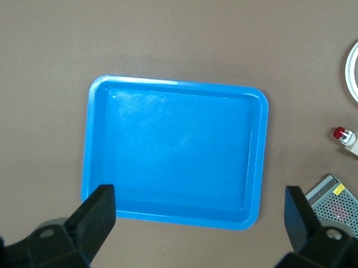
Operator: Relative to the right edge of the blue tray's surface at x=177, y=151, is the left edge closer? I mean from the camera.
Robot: No.
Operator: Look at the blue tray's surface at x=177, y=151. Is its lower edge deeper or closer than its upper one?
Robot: Deeper.
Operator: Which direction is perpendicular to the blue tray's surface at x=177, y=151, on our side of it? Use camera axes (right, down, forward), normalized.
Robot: [-0.16, 0.15, -0.98]
